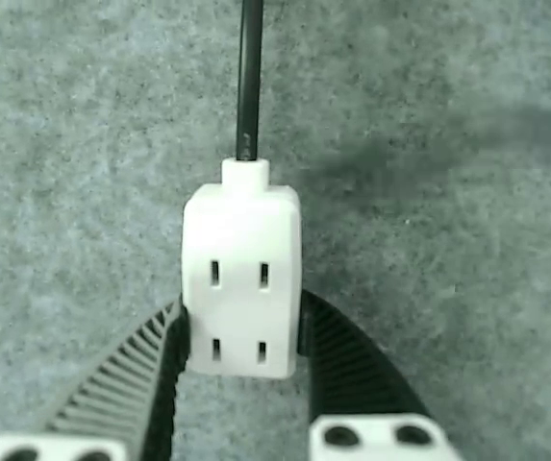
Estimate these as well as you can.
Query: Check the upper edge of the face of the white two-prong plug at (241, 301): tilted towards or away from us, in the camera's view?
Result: Towards.
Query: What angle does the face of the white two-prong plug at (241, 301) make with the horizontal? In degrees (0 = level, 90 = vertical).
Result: 13°.
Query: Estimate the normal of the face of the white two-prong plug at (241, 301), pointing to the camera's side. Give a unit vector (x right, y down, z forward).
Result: [-0.03, 0.22, -0.98]
